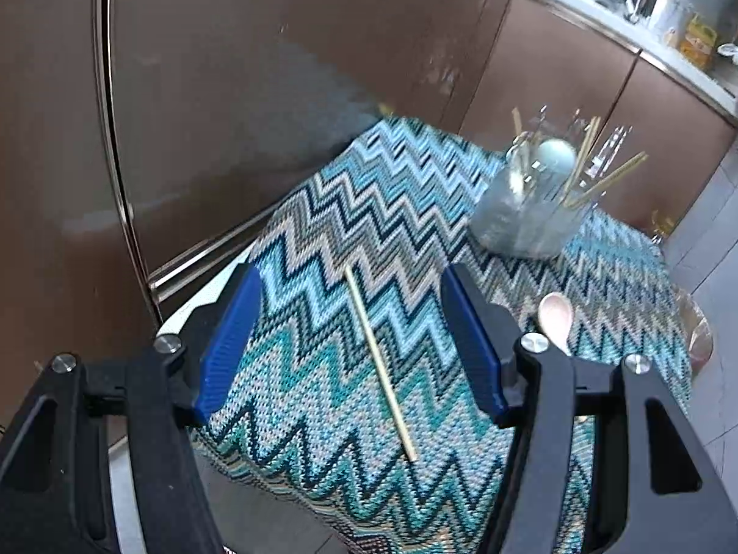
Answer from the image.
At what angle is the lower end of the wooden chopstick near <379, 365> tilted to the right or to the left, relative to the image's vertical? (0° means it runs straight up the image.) to the right by 19 degrees
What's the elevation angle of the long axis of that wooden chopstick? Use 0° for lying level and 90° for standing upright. 0 degrees
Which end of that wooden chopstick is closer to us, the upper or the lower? the lower end
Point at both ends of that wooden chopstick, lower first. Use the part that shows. <414, 462> and <345, 265>
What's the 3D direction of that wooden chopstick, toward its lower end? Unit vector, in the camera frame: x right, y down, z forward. (0.29, 0.81, -0.51)
